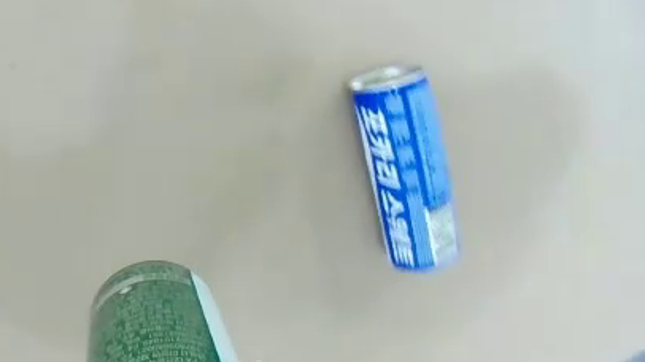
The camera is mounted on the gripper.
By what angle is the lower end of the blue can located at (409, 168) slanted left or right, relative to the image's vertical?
right by 12 degrees
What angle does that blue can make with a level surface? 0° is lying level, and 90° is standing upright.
1 degree
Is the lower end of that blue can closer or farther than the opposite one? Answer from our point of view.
farther
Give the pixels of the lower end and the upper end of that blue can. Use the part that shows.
(427, 271) and (385, 67)
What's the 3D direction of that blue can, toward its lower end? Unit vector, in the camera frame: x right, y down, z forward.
(0.24, 0.92, 0.31)
